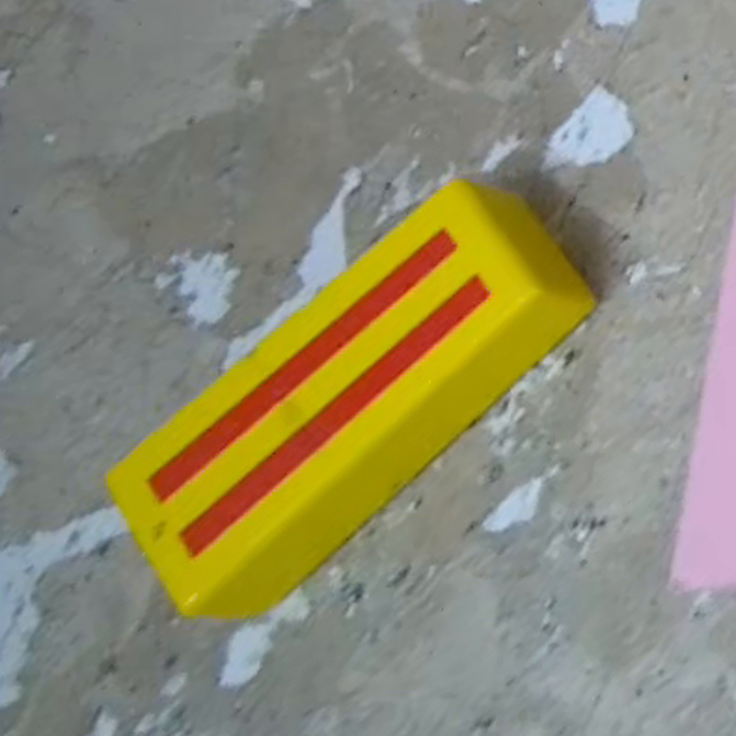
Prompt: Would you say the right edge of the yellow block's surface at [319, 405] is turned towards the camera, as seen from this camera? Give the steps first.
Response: Normal (right, down, forward): x=-0.64, y=-0.21, z=-0.74
Result: yes

